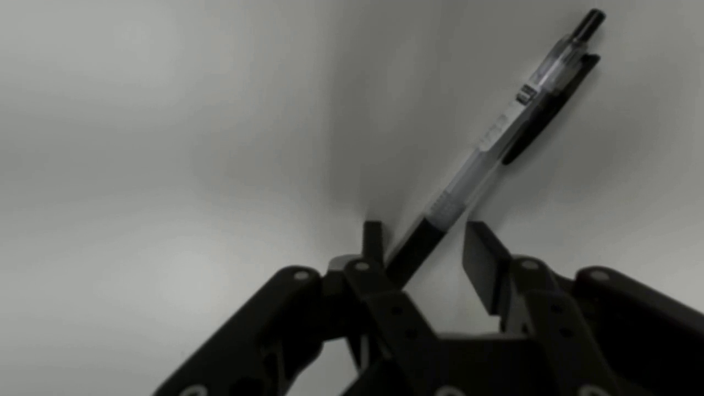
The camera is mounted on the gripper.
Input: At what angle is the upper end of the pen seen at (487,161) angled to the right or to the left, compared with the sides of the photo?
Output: Right by 40 degrees.
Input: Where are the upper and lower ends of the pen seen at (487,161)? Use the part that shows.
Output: (609,16) and (389,279)
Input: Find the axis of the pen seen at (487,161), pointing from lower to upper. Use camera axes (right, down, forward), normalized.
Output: x=0.57, y=-0.77, z=-0.30
